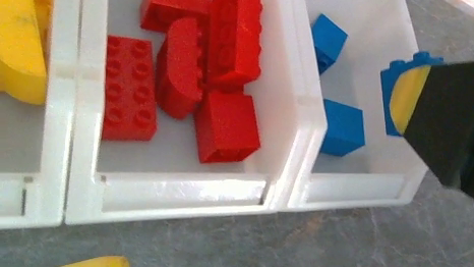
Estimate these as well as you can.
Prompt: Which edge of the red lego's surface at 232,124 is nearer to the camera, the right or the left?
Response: The left edge

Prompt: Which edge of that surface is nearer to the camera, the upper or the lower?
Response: The lower edge

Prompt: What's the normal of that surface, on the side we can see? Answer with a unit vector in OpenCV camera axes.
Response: (0.36, -0.35, -0.86)

